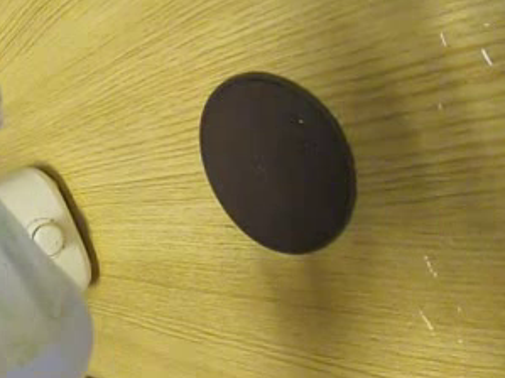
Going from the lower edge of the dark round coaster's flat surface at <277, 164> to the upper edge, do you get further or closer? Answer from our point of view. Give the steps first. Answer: Normal (right, down, forward): [-0.62, 0.33, -0.71]
Result: Closer
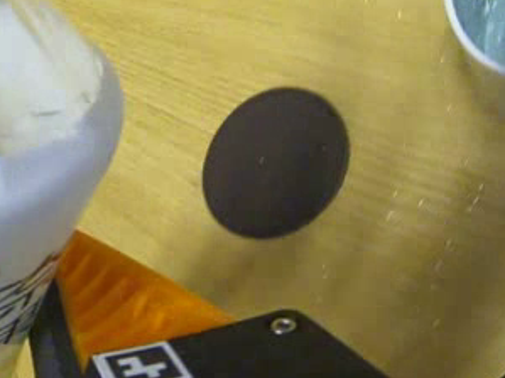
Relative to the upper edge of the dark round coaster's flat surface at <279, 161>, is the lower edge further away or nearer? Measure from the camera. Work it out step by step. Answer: Normal (right, down, forward): [-0.48, -0.10, -0.87]
Result: Nearer
